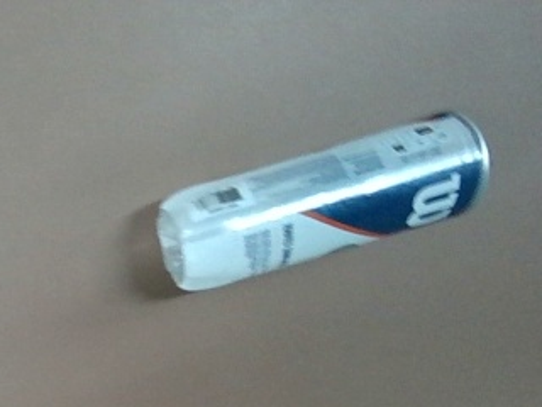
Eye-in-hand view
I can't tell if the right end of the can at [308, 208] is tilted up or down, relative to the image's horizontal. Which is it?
up
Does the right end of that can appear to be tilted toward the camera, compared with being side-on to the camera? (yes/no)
no
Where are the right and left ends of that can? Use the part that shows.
[488, 150] and [162, 254]
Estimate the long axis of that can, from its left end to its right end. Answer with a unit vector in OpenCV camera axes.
[0.89, -0.25, 0.38]
